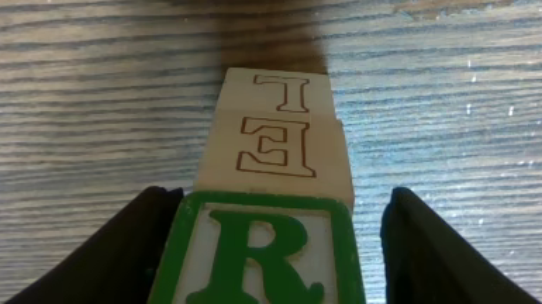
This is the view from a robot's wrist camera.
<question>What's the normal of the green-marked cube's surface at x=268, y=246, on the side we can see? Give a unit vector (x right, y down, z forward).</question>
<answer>(0.03, -0.81, -0.58)</answer>
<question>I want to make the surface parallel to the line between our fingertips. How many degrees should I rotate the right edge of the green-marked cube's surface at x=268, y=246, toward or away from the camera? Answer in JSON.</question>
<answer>{"turn": "toward", "degrees": 1}</answer>
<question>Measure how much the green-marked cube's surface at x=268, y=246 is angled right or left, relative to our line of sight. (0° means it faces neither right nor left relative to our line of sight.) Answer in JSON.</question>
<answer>{"direction": "right", "degrees": 2}</answer>
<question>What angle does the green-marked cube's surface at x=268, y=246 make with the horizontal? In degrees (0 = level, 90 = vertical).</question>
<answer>88°</answer>
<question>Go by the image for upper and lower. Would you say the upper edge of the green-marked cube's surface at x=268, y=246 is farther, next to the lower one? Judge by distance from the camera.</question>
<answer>Yes</answer>
